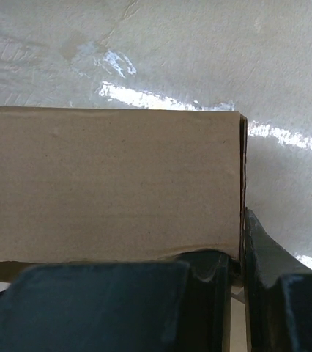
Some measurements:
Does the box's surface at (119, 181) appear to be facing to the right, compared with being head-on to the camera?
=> No.
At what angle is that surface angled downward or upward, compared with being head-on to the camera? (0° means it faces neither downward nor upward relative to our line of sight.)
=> 22° upward.
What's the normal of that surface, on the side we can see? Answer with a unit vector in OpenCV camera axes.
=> x=-0.24, y=-0.37, z=-0.90
